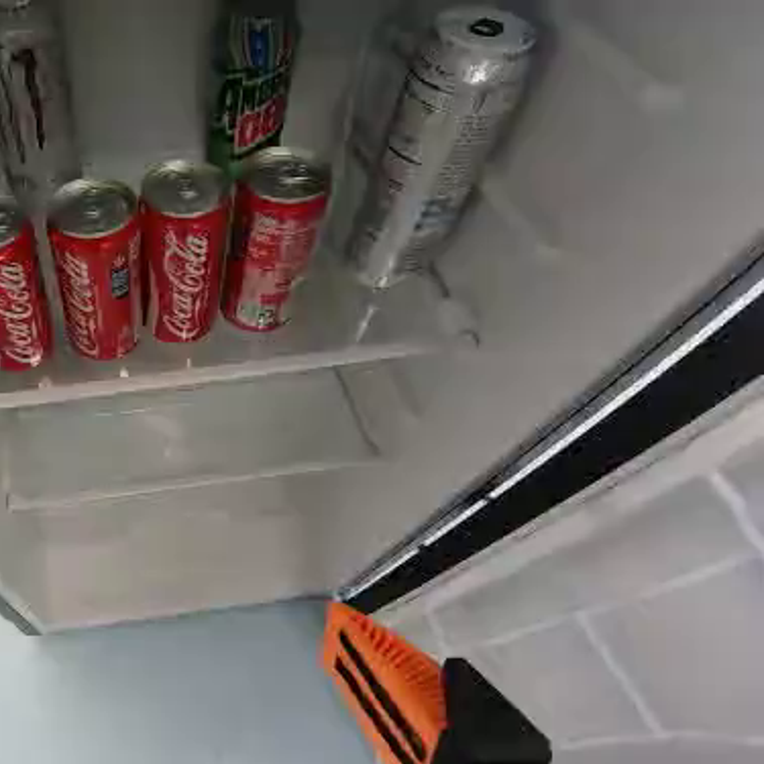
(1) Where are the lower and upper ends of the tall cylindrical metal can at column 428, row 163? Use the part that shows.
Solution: column 370, row 285 and column 498, row 9
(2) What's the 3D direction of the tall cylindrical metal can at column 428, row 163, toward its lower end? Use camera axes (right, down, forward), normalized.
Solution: (-0.35, 0.64, 0.68)
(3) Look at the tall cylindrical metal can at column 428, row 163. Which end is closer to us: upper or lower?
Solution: Upper.
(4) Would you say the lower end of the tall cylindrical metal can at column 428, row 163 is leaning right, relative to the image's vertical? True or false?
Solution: False.
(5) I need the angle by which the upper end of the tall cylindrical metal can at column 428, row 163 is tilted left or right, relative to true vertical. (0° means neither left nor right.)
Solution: 1° right.
